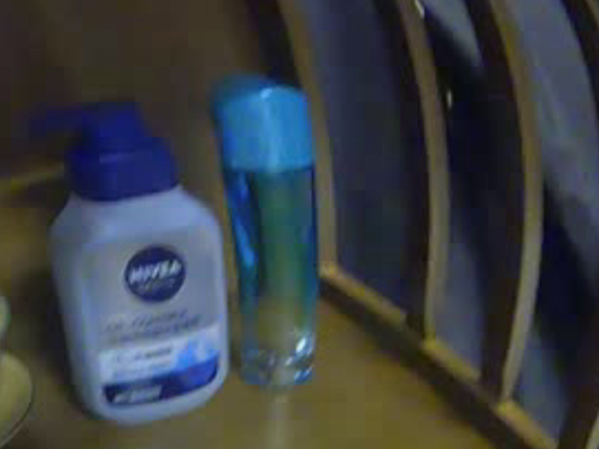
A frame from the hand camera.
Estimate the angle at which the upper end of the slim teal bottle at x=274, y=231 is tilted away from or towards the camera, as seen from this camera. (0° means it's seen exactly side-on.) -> 28 degrees towards
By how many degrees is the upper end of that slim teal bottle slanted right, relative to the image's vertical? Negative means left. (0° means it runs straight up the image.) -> -5
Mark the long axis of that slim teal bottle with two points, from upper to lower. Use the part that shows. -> x=249, y=76 and x=277, y=390
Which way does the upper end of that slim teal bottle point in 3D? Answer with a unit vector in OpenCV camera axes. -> (0.01, -0.90, -0.44)
